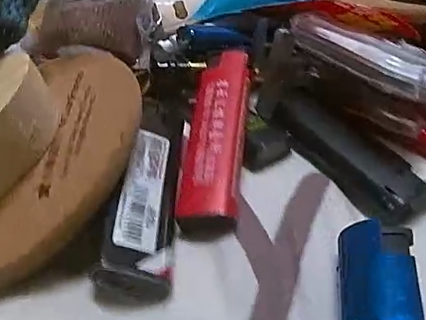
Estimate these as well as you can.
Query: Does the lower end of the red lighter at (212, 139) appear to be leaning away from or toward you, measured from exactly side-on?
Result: Toward.
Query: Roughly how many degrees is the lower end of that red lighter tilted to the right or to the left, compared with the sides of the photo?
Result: Left by 8°.
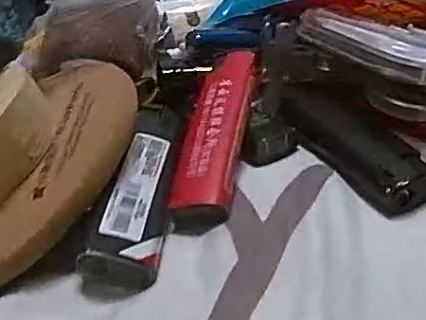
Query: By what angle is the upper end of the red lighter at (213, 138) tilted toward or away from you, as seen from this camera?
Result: Away by 45°.
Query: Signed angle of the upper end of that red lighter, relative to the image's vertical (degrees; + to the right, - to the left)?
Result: 15
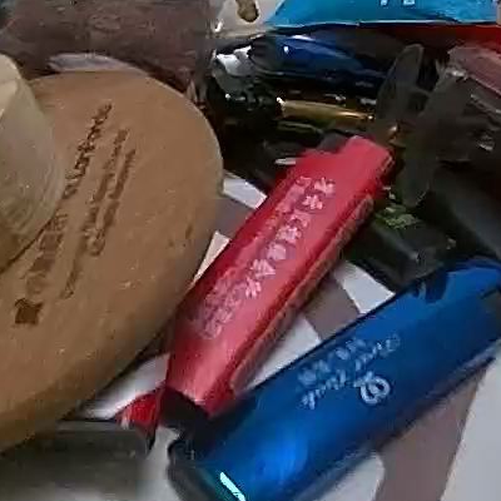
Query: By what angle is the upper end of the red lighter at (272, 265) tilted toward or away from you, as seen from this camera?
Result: Away by 37°.
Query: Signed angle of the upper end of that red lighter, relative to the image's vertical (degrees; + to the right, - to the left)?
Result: 35
